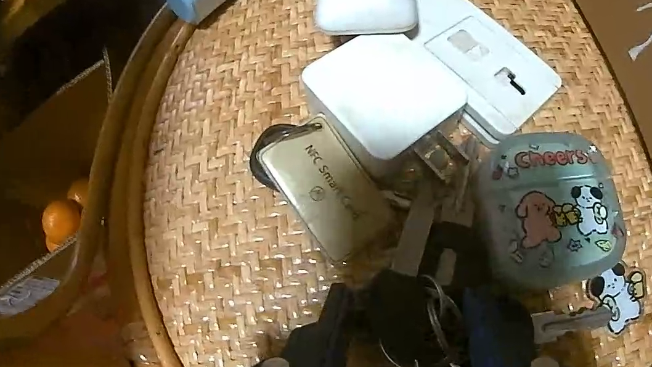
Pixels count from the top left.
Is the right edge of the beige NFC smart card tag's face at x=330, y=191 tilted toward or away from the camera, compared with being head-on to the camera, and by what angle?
1 degree away
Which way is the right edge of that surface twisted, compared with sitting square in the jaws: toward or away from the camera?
Away
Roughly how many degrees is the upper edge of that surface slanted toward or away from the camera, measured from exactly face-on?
6 degrees away
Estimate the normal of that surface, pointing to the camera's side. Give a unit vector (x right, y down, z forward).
(0.00, -0.12, -0.99)
